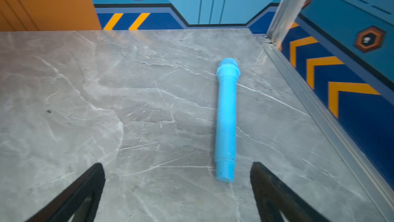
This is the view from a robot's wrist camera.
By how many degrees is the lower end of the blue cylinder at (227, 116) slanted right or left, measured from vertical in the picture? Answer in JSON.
{"direction": "left", "degrees": 2}
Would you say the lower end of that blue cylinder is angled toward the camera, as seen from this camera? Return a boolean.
True
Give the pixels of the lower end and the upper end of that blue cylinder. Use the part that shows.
(224, 181) and (229, 57)
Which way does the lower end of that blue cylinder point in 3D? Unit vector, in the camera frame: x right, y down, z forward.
x=-0.16, y=0.85, z=-0.50
